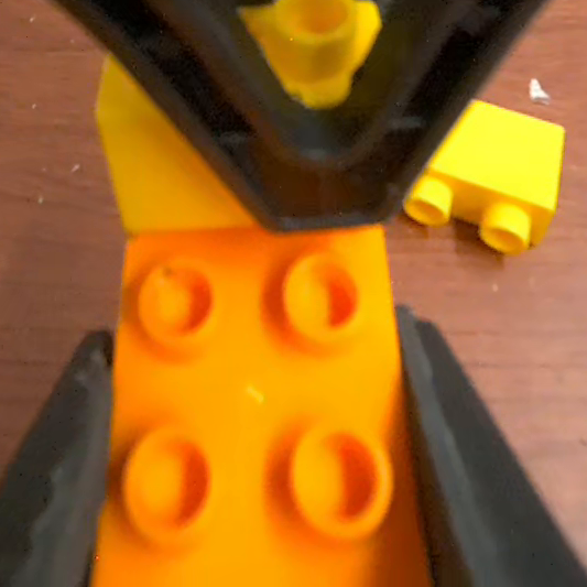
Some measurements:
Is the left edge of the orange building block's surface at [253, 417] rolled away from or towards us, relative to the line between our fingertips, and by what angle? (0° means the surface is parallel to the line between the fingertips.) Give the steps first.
Normal (right, down, forward): x=0.01, y=-0.24, z=-0.97
Line between the fingertips: x=1.00, y=-0.01, z=0.03
Result: 1 deg away
